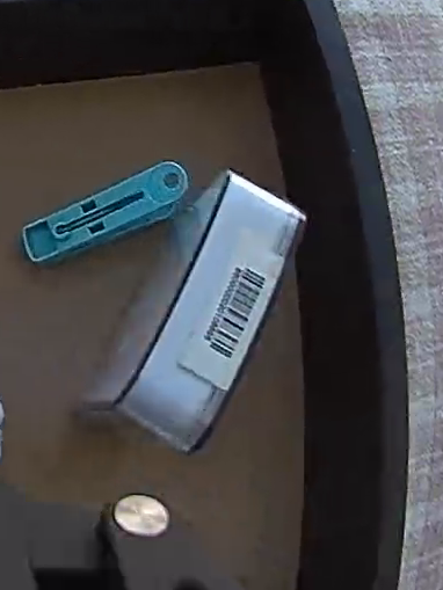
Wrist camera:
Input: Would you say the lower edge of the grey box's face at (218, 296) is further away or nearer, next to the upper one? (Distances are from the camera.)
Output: Nearer.
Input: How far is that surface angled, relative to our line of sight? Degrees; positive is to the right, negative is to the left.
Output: 18
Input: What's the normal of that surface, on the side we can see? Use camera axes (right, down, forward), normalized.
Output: (0.30, -0.18, -0.94)
